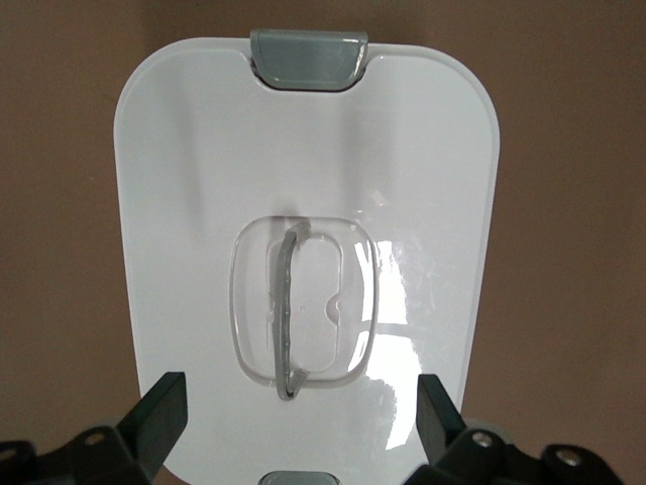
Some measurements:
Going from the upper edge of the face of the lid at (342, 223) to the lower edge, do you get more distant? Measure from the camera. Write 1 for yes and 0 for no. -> 1
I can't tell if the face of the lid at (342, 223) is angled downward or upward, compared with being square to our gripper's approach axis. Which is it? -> Down.
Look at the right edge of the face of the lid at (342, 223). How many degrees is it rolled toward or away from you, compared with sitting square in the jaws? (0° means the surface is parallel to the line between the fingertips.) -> 0°.
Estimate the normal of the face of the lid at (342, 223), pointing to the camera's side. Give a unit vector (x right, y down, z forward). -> x=0.00, y=0.26, z=-0.97
